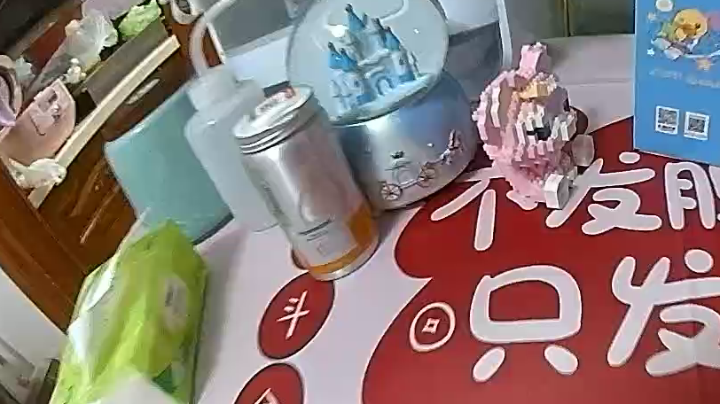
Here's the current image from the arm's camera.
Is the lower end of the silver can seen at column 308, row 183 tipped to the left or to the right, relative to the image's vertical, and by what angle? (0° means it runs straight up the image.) right by 26 degrees
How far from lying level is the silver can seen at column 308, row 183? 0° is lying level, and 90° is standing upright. 83 degrees
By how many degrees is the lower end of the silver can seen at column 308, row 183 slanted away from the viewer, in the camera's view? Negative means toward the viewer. 21
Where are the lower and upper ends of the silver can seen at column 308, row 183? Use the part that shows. column 353, row 270 and column 267, row 96
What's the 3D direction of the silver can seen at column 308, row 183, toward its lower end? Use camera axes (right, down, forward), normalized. [0.41, 0.81, 0.42]
